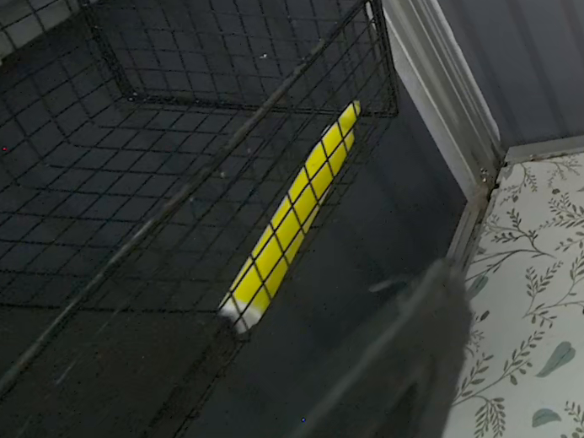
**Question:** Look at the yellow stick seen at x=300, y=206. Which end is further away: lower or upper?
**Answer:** upper

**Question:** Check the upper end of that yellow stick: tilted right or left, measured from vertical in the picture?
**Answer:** right

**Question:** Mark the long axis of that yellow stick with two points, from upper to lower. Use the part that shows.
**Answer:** x=357, y=102 and x=231, y=330

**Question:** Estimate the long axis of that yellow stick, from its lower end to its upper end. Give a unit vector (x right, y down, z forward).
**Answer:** x=0.31, y=-0.73, z=0.61

